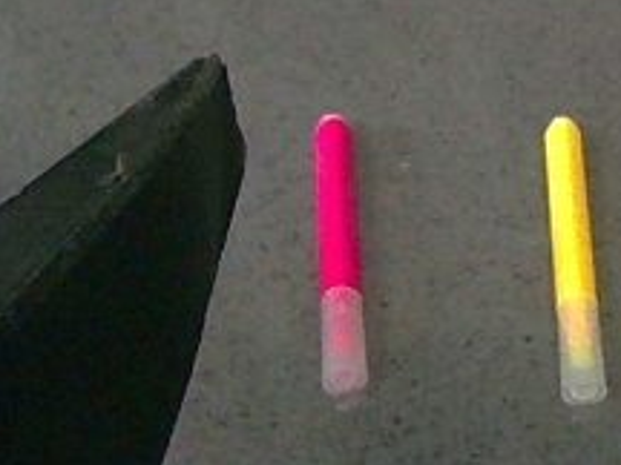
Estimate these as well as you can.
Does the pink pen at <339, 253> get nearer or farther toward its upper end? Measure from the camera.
Farther
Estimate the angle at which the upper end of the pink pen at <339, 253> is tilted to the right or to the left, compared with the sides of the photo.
To the left by 3 degrees
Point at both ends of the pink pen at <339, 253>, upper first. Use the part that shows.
<331, 115> and <347, 400>
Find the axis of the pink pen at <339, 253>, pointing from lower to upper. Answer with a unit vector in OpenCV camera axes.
(-0.05, -0.78, 0.62)
